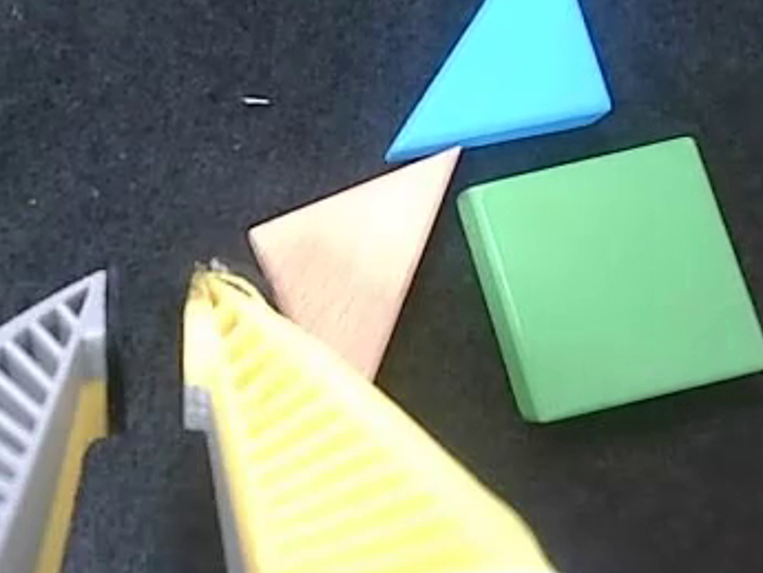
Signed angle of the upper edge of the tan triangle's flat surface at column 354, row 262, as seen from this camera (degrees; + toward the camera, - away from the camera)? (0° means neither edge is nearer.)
-6
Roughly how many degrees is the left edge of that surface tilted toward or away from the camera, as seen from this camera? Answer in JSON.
{"direction": "toward", "degrees": 5}
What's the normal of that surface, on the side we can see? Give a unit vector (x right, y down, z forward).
[0.12, -0.09, -0.99]
